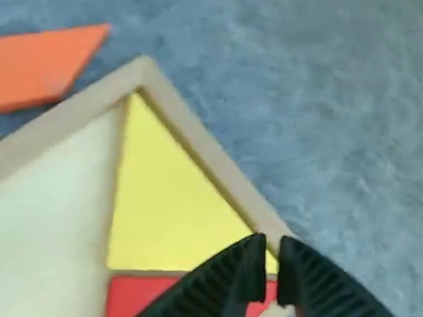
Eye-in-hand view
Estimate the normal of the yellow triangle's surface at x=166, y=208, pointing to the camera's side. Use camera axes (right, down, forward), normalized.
x=0.13, y=-0.21, z=-0.97
